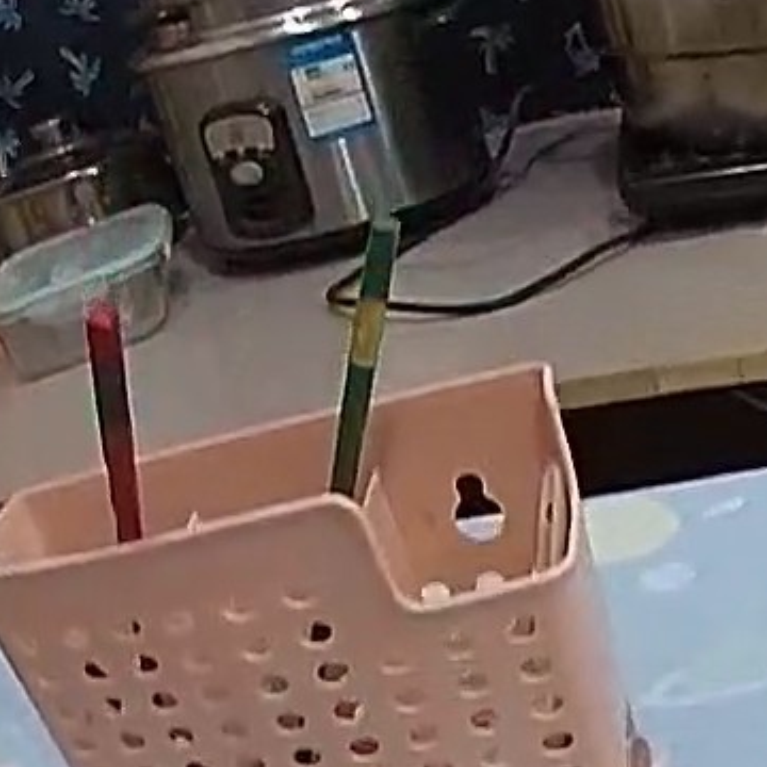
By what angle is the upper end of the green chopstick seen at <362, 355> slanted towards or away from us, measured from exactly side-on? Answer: 29° towards
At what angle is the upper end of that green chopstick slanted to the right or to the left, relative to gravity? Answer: 24° right
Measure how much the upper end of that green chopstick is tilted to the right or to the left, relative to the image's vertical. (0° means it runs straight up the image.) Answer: 9° right
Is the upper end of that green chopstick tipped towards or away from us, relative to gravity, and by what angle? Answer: 13° towards
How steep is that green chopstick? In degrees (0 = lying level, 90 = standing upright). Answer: 63°
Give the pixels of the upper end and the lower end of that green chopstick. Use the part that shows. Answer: <384, 214> and <341, 496>
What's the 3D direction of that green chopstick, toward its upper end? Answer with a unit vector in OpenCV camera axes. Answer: (0.14, -0.86, -0.49)
